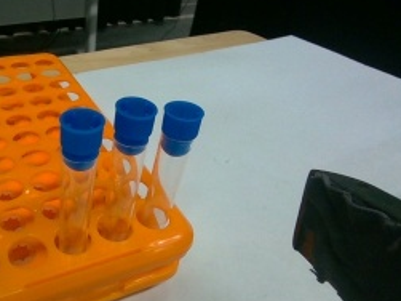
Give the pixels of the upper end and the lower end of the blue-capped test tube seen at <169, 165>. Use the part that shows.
<187, 102> and <151, 227>

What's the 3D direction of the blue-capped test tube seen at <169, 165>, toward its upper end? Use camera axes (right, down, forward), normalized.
(0.25, -0.75, -0.61)

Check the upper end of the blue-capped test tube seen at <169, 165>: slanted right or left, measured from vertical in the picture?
right

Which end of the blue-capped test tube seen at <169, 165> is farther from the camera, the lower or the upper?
lower

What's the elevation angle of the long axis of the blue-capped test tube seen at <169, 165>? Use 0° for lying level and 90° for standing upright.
86°

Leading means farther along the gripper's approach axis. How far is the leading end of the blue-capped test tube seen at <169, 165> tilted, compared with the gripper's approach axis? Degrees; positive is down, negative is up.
63

